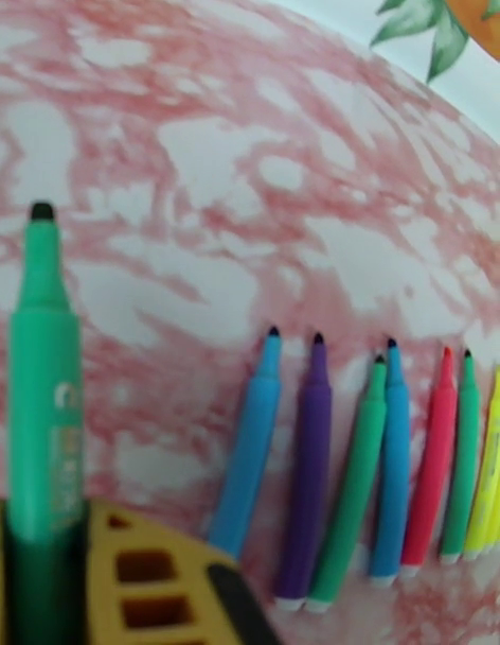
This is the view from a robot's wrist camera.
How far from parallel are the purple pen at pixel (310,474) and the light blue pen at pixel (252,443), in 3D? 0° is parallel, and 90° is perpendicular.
9 degrees
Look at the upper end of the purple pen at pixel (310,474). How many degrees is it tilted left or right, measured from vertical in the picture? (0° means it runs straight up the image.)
right by 6 degrees
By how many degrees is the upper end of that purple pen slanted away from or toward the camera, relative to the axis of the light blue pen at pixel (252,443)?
toward by 5 degrees
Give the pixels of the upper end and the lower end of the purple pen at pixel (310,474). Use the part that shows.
(315,333) and (286,610)
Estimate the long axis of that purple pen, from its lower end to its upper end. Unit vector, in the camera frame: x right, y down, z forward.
[0.00, -0.93, 0.36]
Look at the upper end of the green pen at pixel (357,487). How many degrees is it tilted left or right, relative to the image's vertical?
right by 14 degrees
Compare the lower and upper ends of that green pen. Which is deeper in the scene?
upper
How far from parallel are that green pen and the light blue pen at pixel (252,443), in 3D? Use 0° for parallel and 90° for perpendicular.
3 degrees
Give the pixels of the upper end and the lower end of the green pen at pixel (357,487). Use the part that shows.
(379,355) and (314,612)
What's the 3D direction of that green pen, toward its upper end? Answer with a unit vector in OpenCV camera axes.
[0.20, -0.88, 0.43]
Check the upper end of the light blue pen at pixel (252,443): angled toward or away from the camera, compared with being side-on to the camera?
away
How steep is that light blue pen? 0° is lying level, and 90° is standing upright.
1 degree
